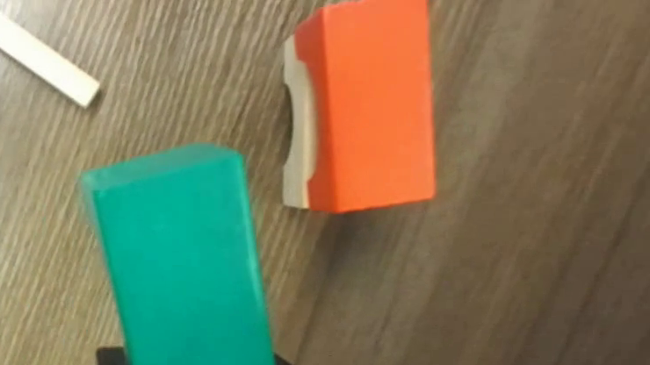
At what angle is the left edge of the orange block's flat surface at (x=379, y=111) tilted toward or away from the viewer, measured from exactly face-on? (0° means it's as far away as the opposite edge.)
Toward the viewer by 20 deg

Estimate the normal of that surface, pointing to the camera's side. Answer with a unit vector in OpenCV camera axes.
(0.28, 0.04, -0.96)

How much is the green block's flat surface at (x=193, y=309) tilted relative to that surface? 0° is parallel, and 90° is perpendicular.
7 deg

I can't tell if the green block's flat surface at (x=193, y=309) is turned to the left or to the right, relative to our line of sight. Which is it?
To the right

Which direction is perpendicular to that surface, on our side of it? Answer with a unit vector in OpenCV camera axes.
(0.39, 0.06, -0.92)

